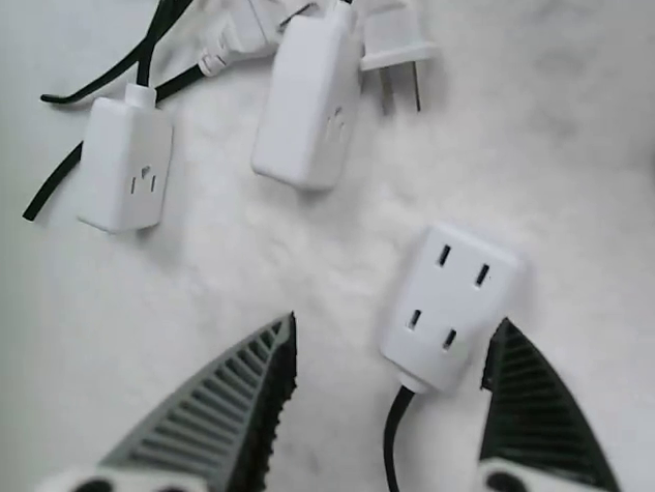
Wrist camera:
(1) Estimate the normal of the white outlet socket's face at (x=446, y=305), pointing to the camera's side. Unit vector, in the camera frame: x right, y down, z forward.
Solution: (-0.32, 0.18, -0.93)
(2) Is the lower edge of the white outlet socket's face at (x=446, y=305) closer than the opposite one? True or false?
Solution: false
